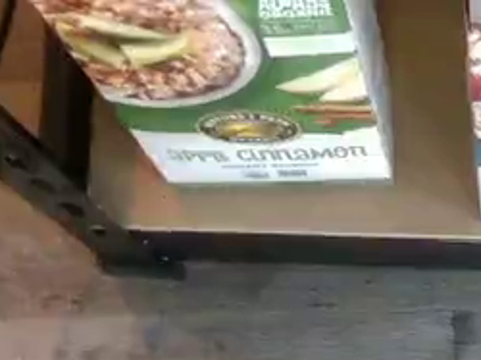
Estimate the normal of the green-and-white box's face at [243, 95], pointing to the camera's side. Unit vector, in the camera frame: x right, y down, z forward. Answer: [-0.02, 0.93, -0.36]
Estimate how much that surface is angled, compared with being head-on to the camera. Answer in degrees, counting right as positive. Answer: -4
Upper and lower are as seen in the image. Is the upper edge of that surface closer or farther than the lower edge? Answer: closer
